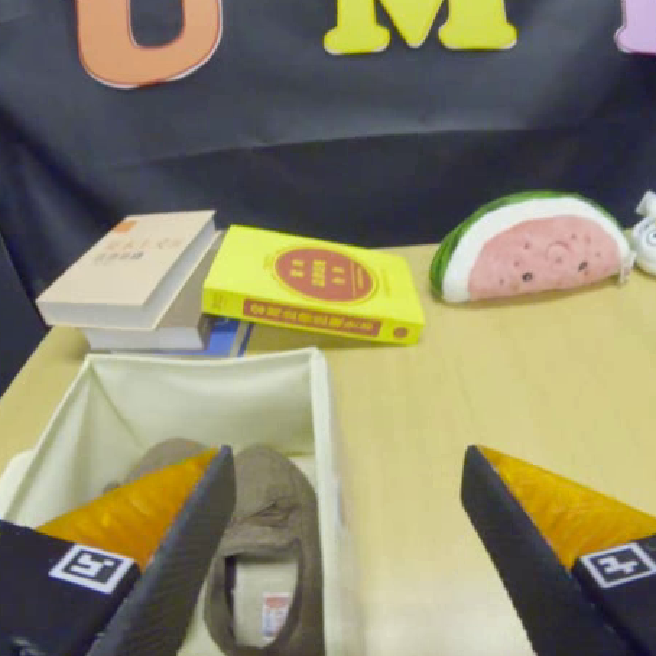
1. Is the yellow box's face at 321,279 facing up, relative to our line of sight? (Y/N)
Y
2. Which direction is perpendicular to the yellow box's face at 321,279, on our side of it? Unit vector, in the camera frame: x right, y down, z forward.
[0.22, -0.75, -0.63]
